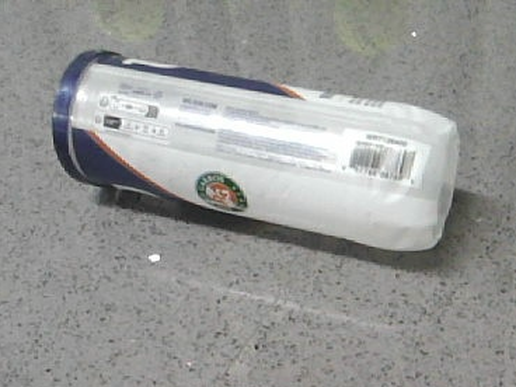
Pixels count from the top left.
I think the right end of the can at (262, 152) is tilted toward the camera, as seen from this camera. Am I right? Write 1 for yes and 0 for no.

1

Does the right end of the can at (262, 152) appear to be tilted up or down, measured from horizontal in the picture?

down

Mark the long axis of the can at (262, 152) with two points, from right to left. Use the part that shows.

(453, 190) and (53, 110)

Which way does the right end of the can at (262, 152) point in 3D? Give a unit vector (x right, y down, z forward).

[0.91, 0.18, -0.36]

